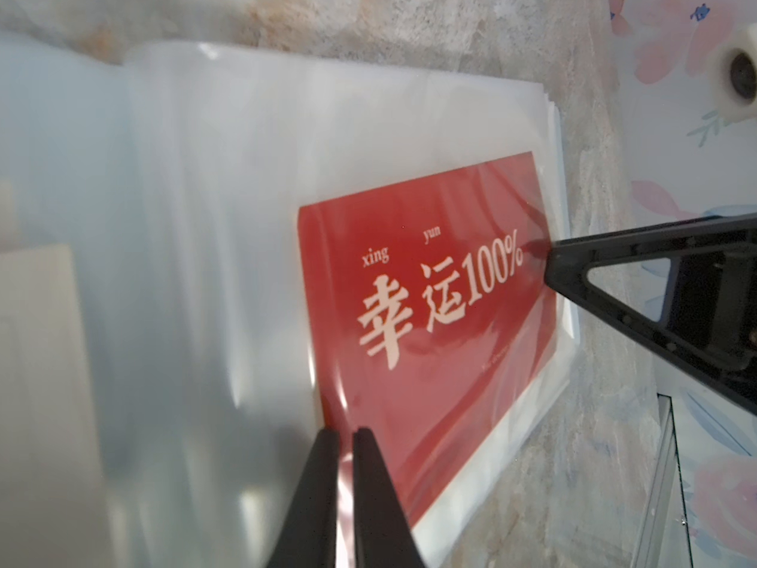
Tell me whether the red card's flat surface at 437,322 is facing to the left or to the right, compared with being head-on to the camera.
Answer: right
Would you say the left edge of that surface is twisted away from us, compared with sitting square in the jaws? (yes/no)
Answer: no
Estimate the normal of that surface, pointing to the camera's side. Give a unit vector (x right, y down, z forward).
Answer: (0.76, 0.05, -0.65)
